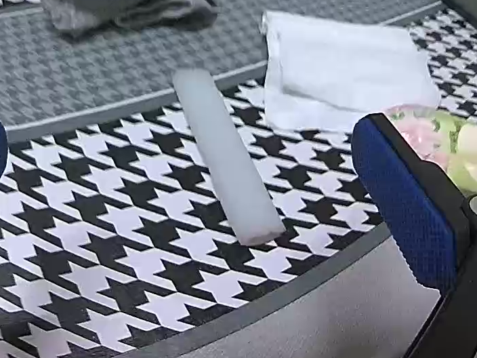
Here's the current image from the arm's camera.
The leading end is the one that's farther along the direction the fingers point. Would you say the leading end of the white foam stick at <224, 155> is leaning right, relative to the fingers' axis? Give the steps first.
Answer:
Ends: upper <187, 67>; lower <263, 243>
Axis, lower to upper (right, down, forward): [-0.36, -0.82, 0.45]
Fingers: [-0.14, -0.65, 0.75]
Result: No.
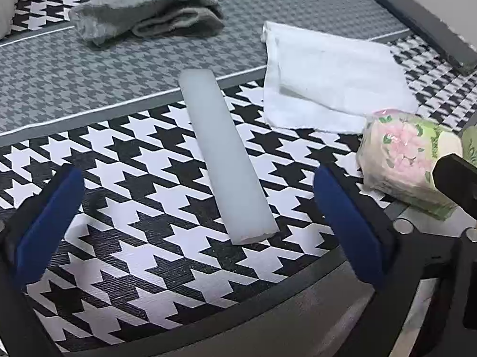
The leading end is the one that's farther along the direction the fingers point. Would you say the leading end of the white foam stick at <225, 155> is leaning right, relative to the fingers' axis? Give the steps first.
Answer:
Ends: upper <192, 67>; lower <257, 242>
Axis, lower to upper (right, down, forward): [-0.33, -0.85, 0.42]
Fingers: [-0.14, -0.56, 0.82]
Result: No.
